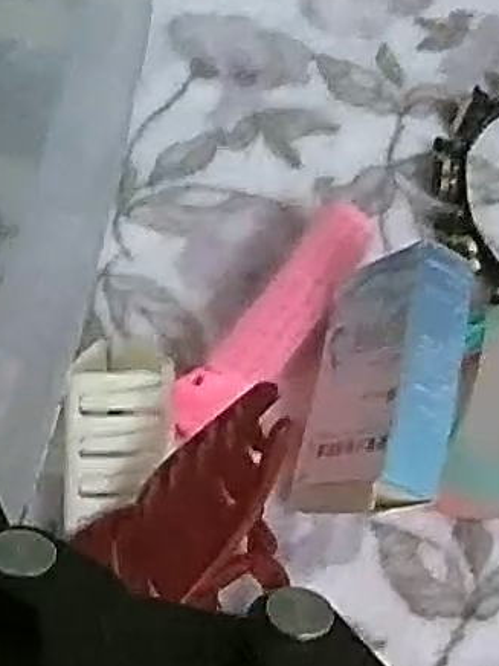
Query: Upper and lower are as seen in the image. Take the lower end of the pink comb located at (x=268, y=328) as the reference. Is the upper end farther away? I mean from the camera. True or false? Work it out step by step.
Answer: Ends: upper (x=365, y=213); lower (x=164, y=437)
Axis, lower to upper (right, down, forward): (0.62, -0.64, 0.45)
Result: true
